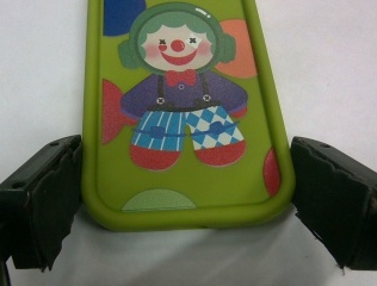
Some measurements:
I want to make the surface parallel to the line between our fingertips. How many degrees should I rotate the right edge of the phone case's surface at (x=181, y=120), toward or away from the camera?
0°
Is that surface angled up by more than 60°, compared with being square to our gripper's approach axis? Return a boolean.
false
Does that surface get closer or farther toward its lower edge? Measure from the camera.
closer
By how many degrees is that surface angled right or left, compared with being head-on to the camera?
right by 5°
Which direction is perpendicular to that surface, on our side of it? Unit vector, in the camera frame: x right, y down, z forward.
x=0.10, y=-0.33, z=-0.94
